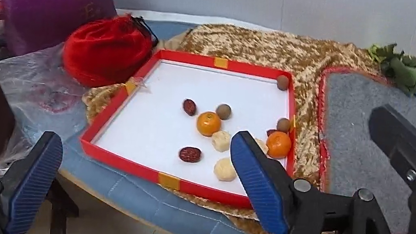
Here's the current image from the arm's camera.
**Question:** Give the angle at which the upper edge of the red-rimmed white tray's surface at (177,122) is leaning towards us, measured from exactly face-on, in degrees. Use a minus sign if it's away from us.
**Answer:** -45

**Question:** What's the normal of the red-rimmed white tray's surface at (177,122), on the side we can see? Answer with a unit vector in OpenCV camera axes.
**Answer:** [0.08, -0.72, -0.69]

